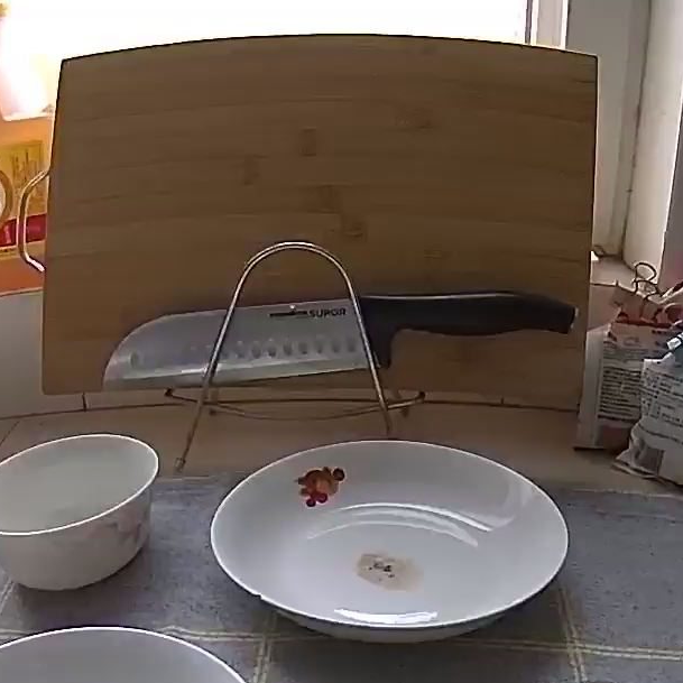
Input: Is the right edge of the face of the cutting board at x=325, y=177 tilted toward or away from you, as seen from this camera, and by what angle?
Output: toward by 5 degrees
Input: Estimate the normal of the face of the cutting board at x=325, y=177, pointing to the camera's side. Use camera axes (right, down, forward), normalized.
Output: [-0.07, -0.06, -1.00]
